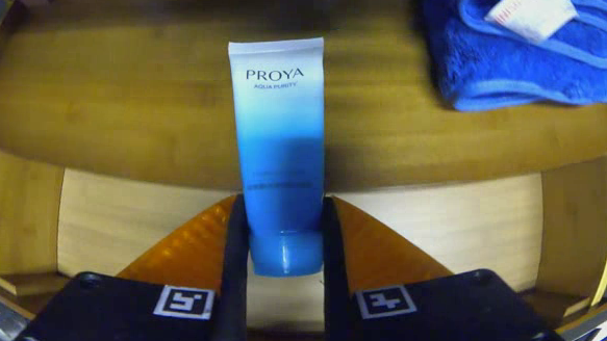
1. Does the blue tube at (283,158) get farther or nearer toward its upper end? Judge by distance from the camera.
Nearer
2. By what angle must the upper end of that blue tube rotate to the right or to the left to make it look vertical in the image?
Turn it to the right by 2°
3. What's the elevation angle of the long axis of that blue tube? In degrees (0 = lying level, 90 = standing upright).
27°
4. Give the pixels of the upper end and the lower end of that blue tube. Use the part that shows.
(279,39) and (288,275)
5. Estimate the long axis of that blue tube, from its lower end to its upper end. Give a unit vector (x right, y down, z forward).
(-0.02, -0.95, -0.32)
